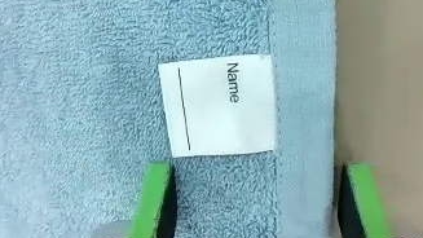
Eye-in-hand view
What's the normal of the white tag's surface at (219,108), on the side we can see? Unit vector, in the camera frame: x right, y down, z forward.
(-0.22, 0.31, -0.92)
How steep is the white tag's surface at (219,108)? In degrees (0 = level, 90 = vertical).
6 deg
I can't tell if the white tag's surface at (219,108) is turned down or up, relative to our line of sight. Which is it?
down
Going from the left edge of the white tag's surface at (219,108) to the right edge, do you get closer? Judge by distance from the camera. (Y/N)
Y
